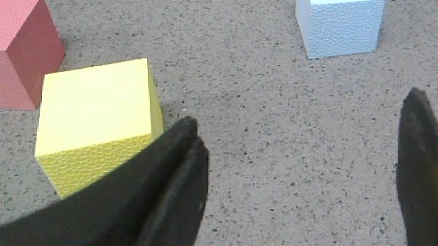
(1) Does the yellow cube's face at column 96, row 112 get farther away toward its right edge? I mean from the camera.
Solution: nope
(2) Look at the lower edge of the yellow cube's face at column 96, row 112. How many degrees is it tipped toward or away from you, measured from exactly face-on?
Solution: toward by 41 deg
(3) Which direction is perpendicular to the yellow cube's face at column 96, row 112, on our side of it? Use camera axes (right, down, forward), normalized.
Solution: (-0.10, -0.61, -0.79)
